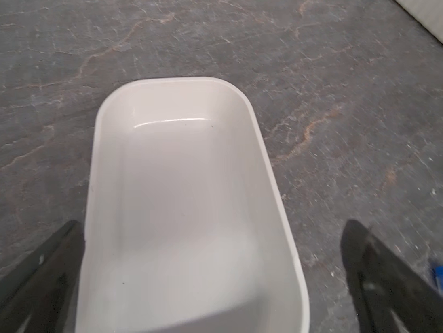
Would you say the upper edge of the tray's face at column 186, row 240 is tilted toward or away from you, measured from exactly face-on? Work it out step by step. Normal (right, down, forward): (0.18, -0.40, -0.90)
Result: away from me
